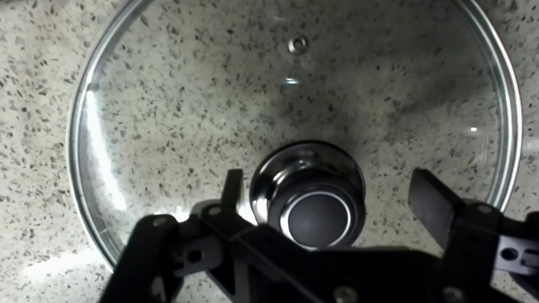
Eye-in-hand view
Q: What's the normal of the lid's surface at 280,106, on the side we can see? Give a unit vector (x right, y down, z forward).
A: (0.04, 0.30, -0.95)
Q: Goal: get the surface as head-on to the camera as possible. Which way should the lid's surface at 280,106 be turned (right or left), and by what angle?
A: Turn it left by 4°.
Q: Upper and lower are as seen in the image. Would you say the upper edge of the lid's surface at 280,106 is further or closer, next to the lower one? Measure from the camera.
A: Closer.
